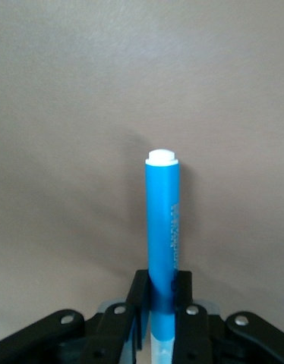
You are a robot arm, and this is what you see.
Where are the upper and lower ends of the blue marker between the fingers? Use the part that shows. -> (161, 149) and (162, 363)
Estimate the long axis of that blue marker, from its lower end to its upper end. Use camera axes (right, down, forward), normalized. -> [-0.02, -0.96, -0.30]
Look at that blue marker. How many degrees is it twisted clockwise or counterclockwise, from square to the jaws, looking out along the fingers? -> 2° clockwise
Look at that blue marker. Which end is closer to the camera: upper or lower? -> the upper end
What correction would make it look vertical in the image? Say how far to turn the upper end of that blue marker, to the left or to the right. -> 0°
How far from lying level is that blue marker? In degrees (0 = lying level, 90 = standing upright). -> 6°
